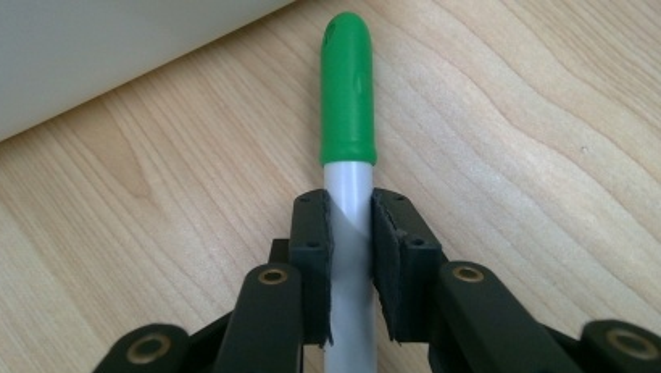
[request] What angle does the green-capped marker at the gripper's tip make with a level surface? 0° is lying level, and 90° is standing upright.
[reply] 0 degrees
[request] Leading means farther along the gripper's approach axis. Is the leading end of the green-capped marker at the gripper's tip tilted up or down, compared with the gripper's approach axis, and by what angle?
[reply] Up by 65 degrees
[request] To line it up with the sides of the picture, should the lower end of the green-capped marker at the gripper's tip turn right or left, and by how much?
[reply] Turn it left by 1 degree
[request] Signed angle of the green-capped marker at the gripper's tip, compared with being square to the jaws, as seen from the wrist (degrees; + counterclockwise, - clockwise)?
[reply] 0
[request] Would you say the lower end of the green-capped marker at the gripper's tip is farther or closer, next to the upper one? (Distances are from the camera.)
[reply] Closer
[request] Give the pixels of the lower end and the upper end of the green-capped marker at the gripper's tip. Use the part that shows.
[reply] (348, 164) and (346, 13)
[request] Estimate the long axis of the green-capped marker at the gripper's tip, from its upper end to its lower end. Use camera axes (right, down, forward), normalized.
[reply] x=0.00, y=0.99, z=-0.14
